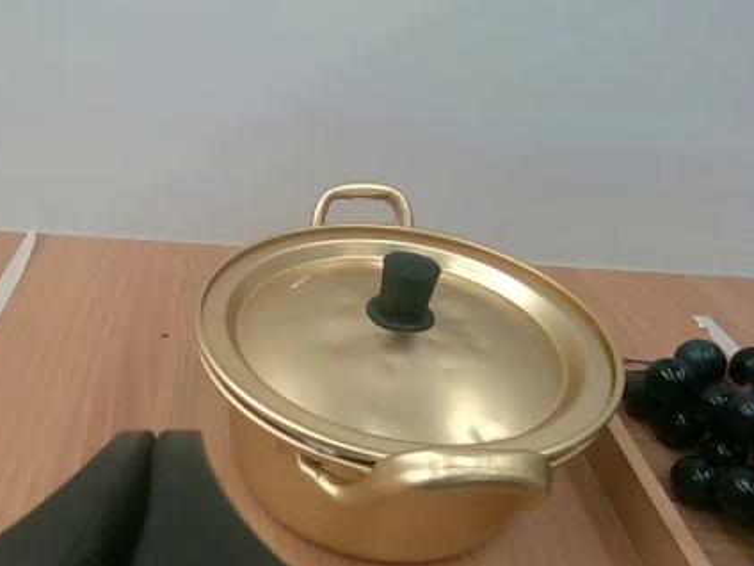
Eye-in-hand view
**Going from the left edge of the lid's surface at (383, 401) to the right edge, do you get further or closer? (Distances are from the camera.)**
Further

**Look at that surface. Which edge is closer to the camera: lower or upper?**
Lower

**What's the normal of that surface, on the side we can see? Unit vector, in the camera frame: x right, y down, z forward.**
x=0.13, y=-0.86, z=-0.49

